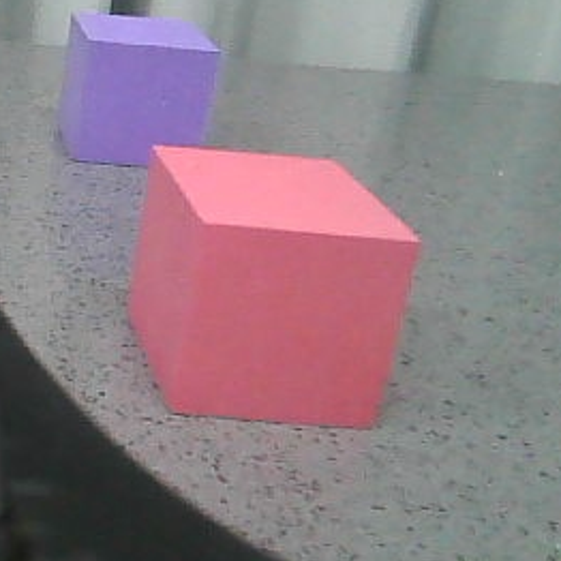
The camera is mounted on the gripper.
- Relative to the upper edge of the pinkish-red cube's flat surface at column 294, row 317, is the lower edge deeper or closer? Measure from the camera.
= deeper
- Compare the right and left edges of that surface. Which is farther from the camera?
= right
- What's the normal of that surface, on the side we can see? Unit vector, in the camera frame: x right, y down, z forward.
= (0.28, 0.46, -0.84)
